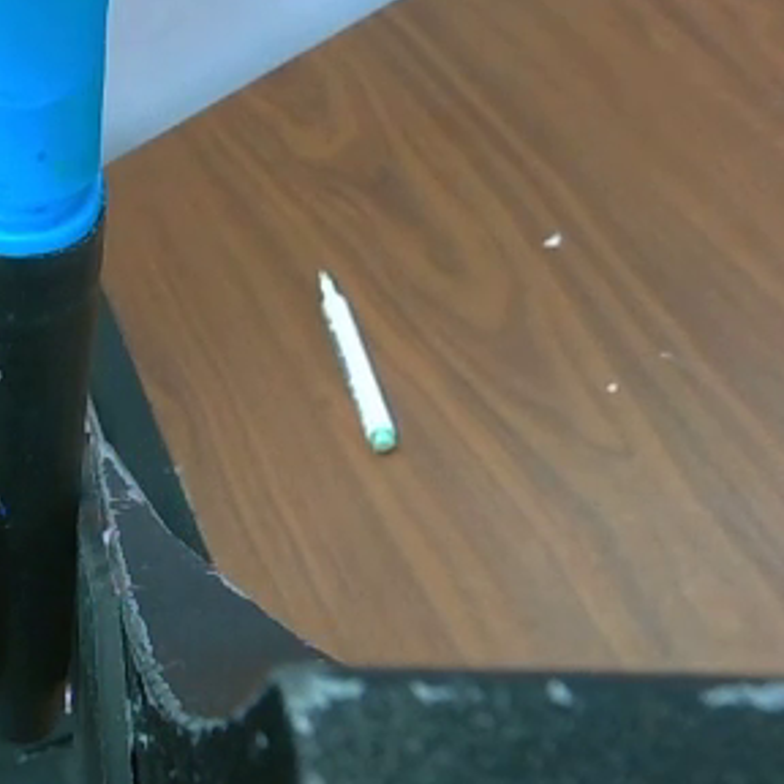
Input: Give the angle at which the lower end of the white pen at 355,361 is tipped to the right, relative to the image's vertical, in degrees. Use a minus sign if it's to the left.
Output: 20
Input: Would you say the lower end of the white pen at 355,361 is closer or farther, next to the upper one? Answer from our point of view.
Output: Closer.
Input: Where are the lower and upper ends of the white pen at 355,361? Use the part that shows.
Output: 386,451 and 323,272
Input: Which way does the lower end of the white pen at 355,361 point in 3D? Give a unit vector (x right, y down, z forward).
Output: x=0.27, y=0.77, z=-0.58
